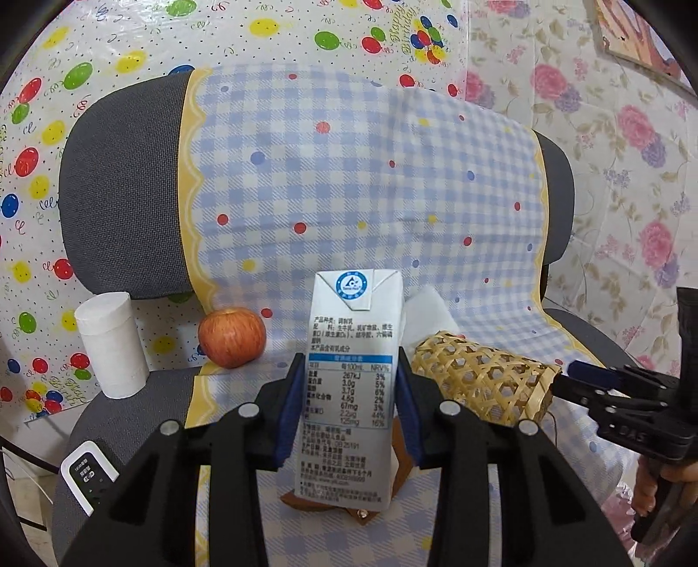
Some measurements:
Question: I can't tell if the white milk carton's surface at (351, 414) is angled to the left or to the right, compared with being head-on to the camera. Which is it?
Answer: left

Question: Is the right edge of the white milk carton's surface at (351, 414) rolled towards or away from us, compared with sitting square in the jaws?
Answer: towards

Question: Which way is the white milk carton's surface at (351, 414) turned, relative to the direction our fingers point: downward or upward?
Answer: up

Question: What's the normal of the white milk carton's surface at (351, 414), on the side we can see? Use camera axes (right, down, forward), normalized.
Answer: [-0.22, -0.35, -0.91]

